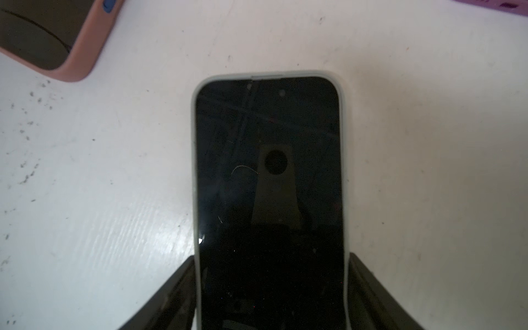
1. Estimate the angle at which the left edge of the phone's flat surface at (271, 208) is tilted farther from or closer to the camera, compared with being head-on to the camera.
2 degrees farther.
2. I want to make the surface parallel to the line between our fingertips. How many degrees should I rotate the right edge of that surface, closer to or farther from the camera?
Turn it 2 degrees farther from the camera.
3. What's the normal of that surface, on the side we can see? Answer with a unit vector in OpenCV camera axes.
x=-0.06, y=-0.01, z=-1.00
